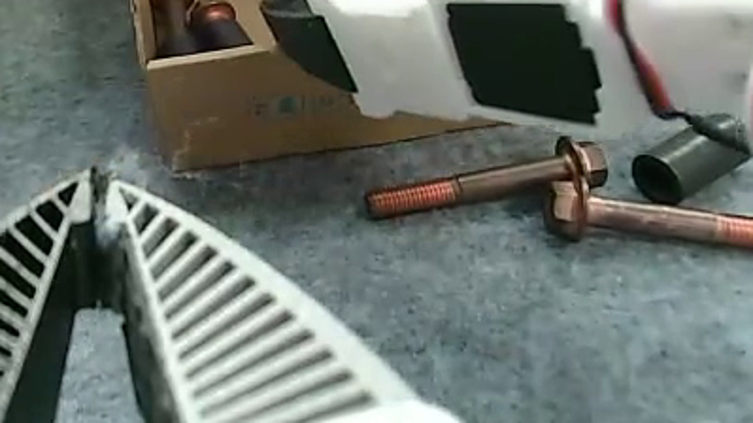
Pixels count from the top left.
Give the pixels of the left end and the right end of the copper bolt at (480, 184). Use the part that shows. (367, 209) and (605, 158)
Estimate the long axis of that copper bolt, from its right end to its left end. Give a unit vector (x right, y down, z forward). x=-0.96, y=0.24, z=-0.13
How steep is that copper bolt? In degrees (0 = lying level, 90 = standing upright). 5 degrees
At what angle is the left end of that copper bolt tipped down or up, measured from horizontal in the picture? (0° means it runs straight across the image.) 12 degrees down
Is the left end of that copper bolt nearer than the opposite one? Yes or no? yes
